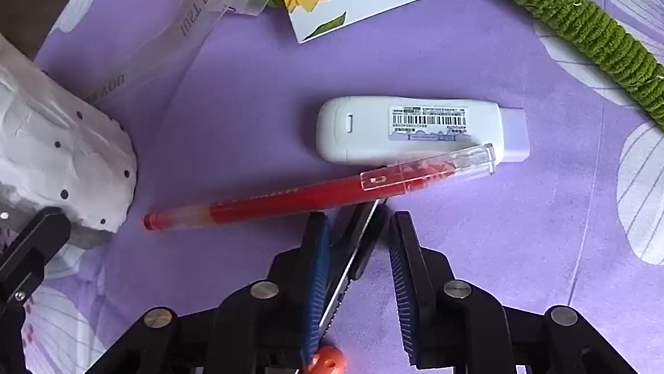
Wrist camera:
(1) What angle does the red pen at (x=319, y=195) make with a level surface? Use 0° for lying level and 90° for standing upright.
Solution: 6°
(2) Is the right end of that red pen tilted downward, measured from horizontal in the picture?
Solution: no
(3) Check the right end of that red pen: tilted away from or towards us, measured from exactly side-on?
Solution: towards us
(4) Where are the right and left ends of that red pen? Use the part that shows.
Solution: (x=495, y=156) and (x=143, y=225)
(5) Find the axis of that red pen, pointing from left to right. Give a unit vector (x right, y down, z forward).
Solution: x=0.95, y=-0.20, z=-0.25
